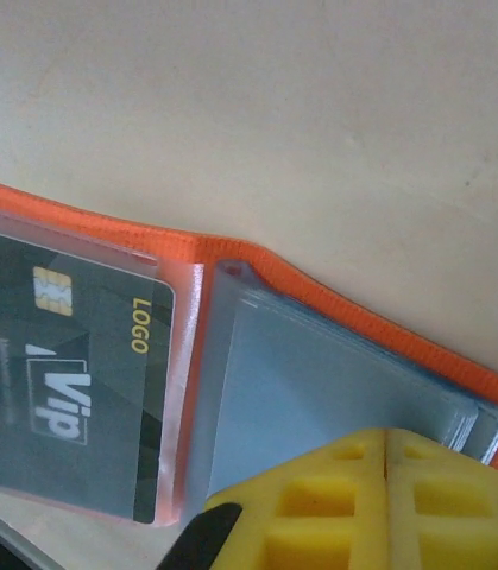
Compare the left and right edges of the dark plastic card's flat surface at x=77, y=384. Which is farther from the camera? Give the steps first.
Normal (right, down, forward): x=-0.34, y=0.40, z=-0.85
Result: The left edge.
